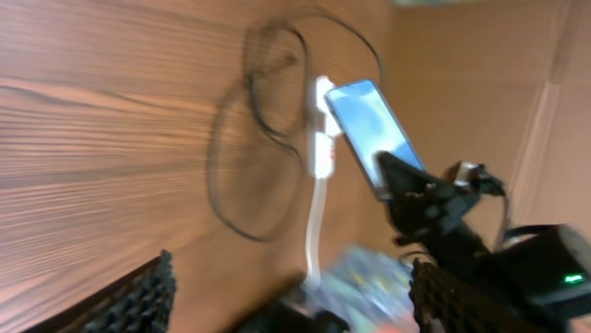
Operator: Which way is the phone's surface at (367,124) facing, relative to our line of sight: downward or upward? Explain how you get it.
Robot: Normal (right, down, forward): (0.09, -0.34, -0.94)
Result: upward
